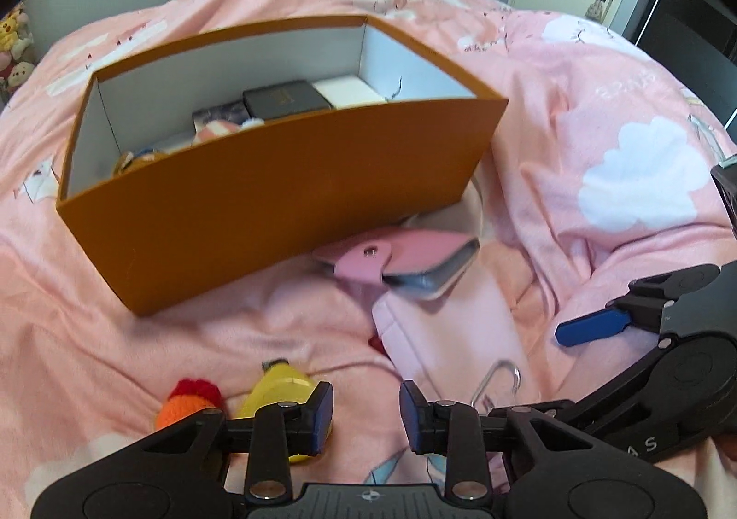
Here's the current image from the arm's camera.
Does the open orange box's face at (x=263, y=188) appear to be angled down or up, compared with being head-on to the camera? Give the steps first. Normal (right, down, forward): (0.50, 0.73, -0.46)
Result: Down
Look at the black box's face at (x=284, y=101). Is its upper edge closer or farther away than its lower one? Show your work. Normal (right, down, forward): (0.14, -0.57, -0.81)
Result: Farther away
